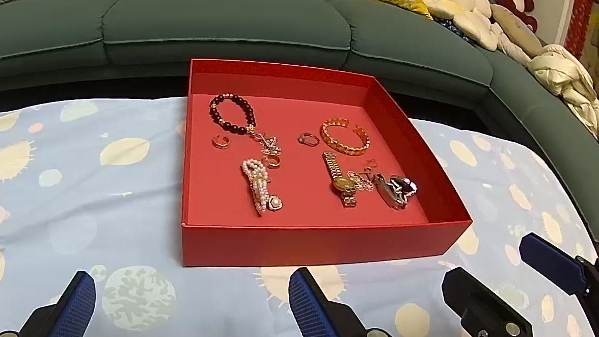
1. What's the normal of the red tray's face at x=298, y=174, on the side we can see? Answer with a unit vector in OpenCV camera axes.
x=0.24, y=-0.72, z=-0.65
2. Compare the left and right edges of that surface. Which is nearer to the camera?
the left edge
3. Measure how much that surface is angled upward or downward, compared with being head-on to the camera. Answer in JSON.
{"direction": "up", "degrees": 47}
